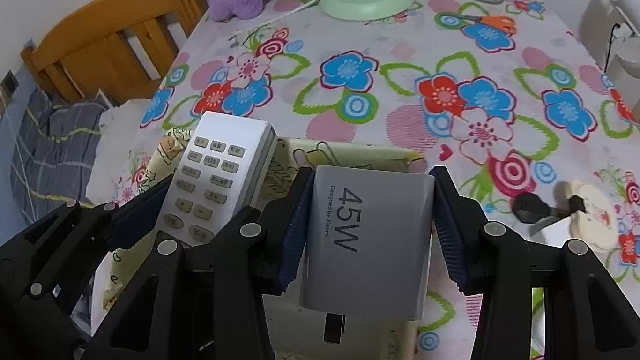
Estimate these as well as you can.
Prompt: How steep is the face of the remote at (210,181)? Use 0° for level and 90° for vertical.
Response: 6 deg

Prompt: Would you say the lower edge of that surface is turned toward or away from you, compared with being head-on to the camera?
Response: toward me

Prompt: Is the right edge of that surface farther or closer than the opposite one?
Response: closer

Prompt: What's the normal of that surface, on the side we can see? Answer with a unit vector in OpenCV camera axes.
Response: (-0.18, -0.37, -0.91)

